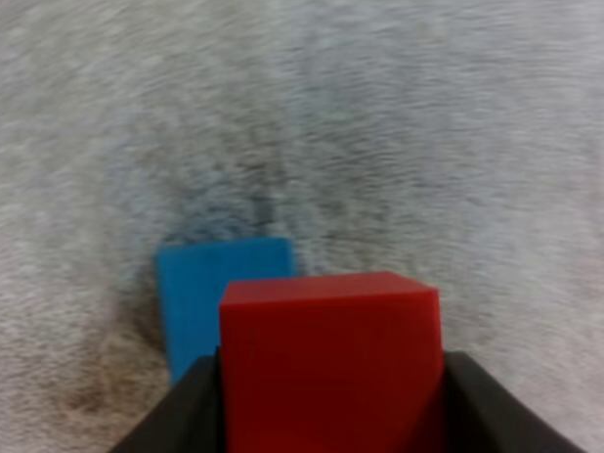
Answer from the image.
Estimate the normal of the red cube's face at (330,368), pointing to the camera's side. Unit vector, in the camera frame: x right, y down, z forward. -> [0.08, 0.01, -1.00]
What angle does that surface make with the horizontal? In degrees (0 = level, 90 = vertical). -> 12 degrees.
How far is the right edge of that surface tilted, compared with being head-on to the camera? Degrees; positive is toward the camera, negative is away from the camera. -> -7
